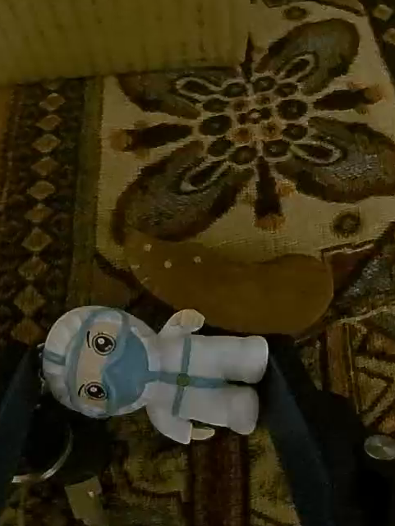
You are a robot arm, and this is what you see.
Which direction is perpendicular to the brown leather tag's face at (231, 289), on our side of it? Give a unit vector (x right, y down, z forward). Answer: [-0.03, -0.42, -0.91]
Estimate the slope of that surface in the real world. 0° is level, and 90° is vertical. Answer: 3°
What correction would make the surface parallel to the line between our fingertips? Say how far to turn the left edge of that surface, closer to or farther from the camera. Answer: Turn it 7° closer to the camera
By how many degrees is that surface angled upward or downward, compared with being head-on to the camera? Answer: 22° up
